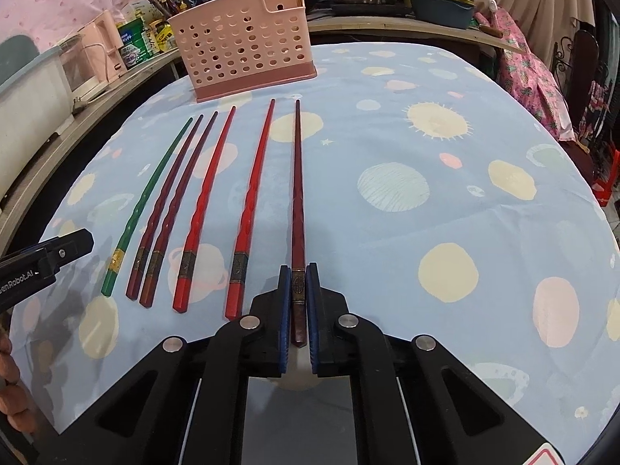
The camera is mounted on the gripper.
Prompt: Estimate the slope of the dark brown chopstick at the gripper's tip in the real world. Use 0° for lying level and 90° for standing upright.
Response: 1 deg

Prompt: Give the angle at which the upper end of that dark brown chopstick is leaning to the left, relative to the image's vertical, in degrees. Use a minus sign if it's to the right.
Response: 0

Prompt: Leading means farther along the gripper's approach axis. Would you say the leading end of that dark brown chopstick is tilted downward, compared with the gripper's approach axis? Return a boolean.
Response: false

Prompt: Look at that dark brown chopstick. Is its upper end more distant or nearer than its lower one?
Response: more distant

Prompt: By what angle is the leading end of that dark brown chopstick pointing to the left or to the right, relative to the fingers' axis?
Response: 1 deg to the left

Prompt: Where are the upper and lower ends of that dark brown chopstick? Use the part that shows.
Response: (297, 100) and (299, 347)

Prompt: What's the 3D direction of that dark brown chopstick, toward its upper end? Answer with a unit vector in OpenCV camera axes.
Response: (-0.03, -0.81, 0.59)

